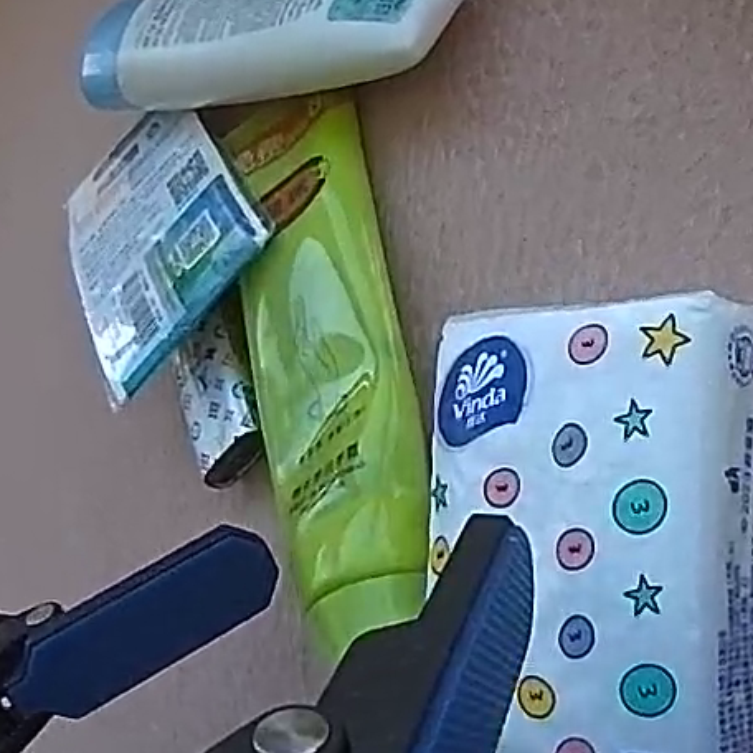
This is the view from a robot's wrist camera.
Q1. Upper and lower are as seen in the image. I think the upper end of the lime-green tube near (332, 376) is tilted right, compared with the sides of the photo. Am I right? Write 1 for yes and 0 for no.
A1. 0

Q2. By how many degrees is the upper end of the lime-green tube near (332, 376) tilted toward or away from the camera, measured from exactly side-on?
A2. 32 degrees away.

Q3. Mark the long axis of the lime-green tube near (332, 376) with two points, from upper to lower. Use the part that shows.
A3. (299, 98) and (384, 650)

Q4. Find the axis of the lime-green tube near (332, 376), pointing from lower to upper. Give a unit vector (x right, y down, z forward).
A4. (-0.15, -0.86, 0.49)

